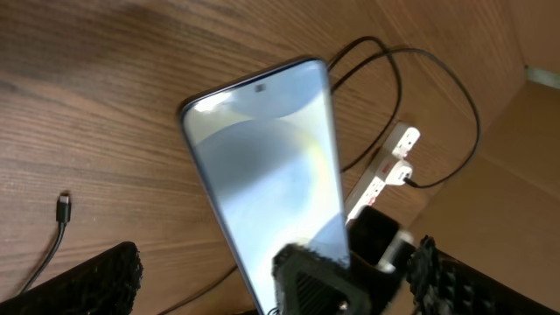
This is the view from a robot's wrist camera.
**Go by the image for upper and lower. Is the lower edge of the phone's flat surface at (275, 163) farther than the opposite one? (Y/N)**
Y

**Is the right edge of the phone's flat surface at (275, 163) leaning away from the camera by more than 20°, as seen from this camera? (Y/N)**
Y

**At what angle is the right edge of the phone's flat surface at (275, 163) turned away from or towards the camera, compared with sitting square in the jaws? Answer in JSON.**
{"direction": "away", "degrees": 30}

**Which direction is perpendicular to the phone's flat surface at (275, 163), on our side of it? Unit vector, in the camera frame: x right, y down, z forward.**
x=0.50, y=0.36, z=-0.79

